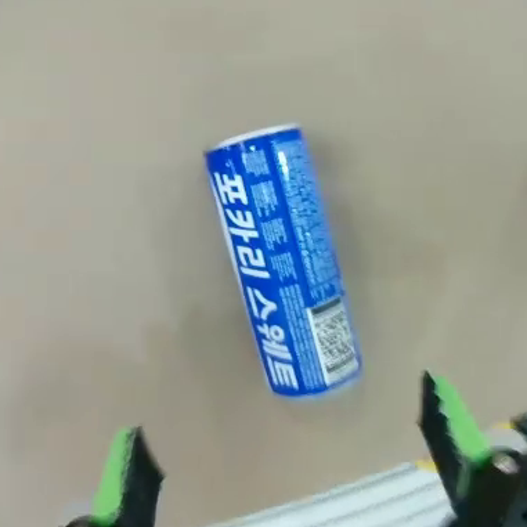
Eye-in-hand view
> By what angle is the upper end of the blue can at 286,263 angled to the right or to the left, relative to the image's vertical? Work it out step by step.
Ends: upper 250,132; lower 320,394
Result: to the left by 15°
